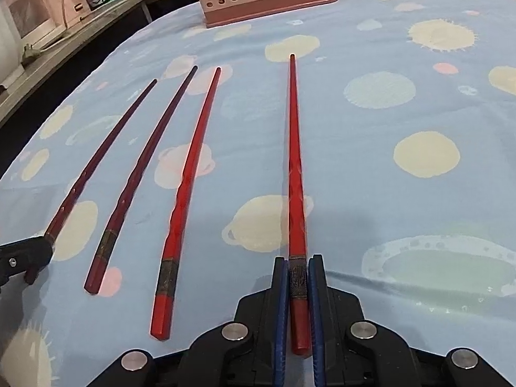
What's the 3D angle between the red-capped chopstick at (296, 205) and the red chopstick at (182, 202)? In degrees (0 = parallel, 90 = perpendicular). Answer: 3 deg.
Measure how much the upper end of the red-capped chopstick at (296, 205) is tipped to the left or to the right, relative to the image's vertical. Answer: 2 deg left.
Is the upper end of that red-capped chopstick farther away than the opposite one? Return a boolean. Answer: True
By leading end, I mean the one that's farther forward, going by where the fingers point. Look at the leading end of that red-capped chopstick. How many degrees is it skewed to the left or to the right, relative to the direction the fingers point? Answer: 2 deg left.
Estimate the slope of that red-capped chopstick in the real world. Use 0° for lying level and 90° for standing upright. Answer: 3 deg.
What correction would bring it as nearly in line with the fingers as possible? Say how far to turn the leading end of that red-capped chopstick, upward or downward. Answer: Turn it 30 deg down.
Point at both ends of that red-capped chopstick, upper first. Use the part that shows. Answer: (292, 54) and (300, 355)
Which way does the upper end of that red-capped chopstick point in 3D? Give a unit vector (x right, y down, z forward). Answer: [0.06, -0.72, 0.70]
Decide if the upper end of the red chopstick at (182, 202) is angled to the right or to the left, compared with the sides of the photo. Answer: Right.
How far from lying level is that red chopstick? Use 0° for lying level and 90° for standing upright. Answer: 1 deg.
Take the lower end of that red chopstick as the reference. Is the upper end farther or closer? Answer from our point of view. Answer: Farther.
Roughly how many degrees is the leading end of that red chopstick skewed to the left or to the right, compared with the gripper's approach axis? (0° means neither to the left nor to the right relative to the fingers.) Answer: 5 deg left.
